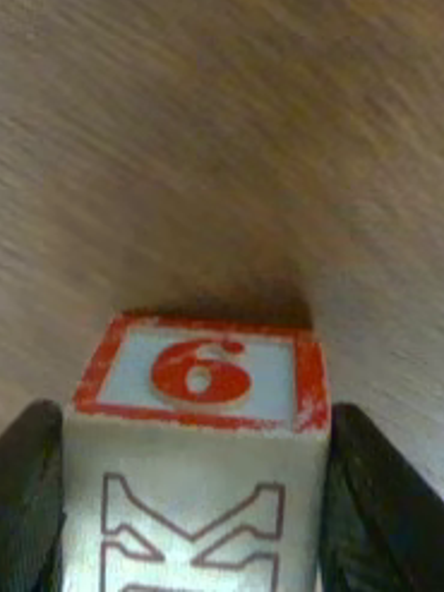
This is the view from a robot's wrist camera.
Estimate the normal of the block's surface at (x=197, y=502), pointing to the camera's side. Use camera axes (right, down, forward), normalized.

(-0.05, 0.31, -0.95)

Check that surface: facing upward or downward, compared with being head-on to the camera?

down

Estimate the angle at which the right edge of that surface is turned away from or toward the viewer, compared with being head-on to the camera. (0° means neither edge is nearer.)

5° toward

